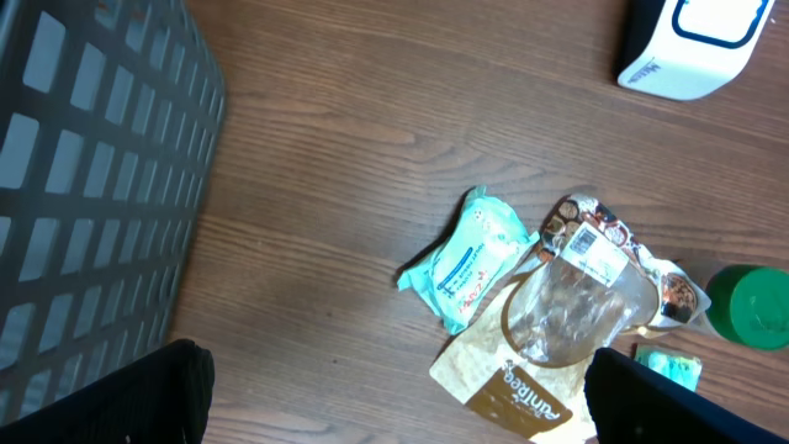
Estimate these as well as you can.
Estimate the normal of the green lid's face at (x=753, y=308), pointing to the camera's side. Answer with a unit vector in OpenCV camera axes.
[0.05, 0.00, -1.00]
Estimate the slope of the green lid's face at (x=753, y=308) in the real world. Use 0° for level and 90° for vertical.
2 degrees.
